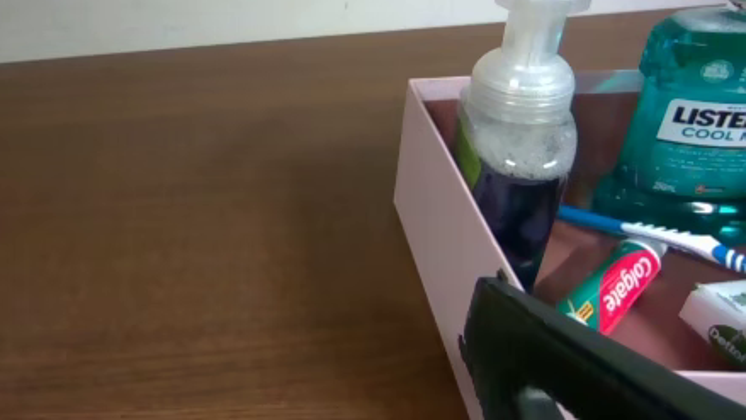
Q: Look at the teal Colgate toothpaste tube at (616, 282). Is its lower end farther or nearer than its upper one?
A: Nearer
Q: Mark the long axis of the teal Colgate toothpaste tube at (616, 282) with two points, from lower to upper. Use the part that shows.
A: (580, 325) and (654, 238)
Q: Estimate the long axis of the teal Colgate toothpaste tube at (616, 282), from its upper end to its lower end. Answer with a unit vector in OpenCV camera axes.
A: [-0.63, 0.44, -0.64]
